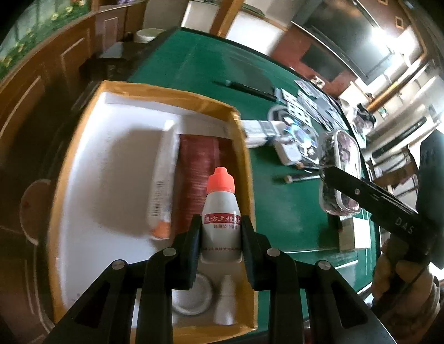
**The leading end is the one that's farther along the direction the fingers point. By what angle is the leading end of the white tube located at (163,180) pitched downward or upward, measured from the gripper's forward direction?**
48° upward

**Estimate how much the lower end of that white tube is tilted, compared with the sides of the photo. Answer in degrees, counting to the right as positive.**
-8

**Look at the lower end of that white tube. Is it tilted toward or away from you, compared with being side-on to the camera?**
Toward me

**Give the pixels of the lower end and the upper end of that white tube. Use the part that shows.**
(157,240) and (173,120)

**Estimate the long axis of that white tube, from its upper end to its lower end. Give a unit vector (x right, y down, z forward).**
x=0.03, y=0.87, z=-0.49

